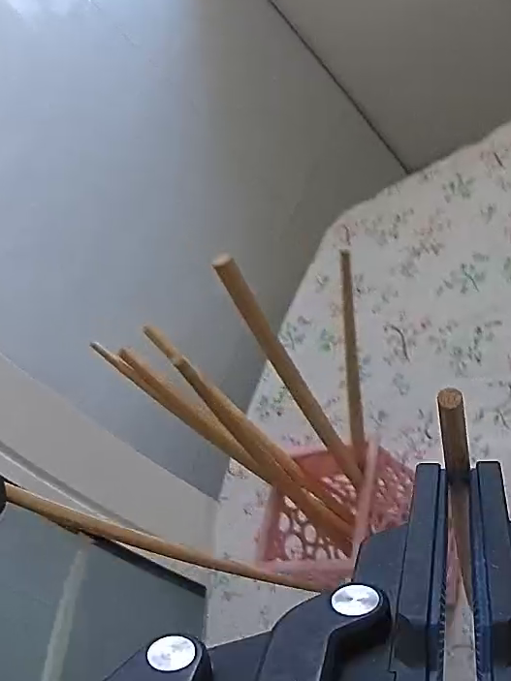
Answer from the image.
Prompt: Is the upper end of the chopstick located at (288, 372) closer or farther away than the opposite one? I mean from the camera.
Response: closer

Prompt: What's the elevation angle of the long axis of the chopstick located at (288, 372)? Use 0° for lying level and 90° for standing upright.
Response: 73°

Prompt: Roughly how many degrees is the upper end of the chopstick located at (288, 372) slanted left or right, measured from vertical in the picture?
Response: 32° left

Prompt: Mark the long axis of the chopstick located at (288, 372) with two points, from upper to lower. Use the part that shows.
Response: (219, 257) and (362, 484)

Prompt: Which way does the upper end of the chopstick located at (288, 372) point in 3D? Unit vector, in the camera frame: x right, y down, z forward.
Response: [-0.49, -0.76, -0.43]

